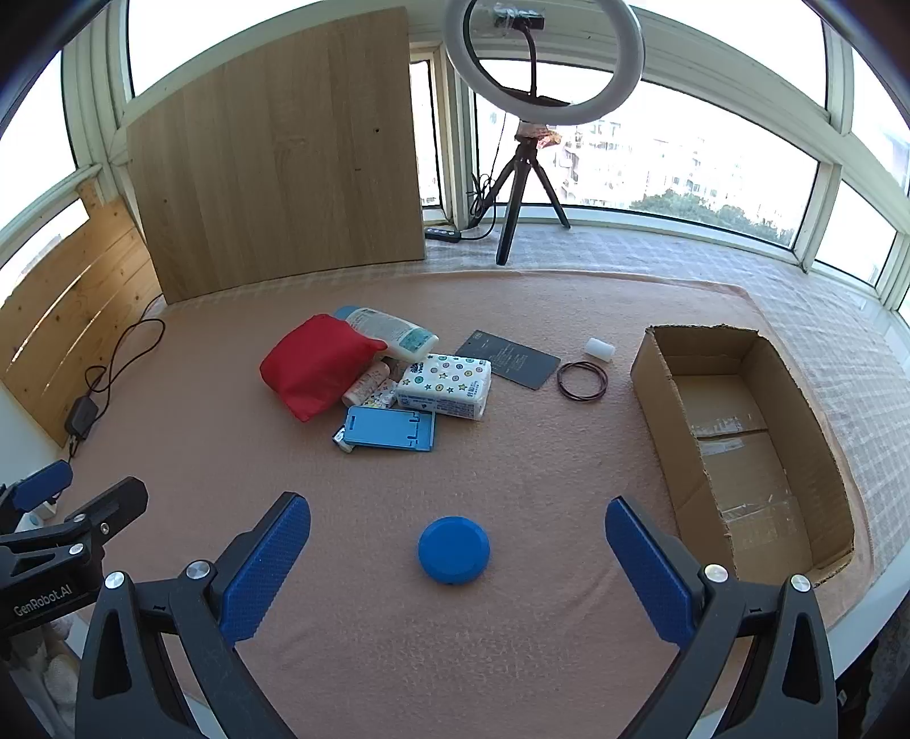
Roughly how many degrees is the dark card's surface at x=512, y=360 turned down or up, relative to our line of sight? 45 deg up
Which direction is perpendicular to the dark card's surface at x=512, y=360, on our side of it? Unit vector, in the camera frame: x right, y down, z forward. [-0.06, -0.68, -0.73]
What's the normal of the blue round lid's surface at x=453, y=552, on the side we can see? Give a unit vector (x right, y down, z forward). [-0.07, -0.68, -0.73]
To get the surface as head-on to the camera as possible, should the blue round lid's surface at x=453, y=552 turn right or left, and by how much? Turn it 4 deg right
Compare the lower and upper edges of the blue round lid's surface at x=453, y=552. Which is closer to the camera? Lower
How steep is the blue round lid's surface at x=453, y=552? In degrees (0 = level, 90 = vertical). 0 deg
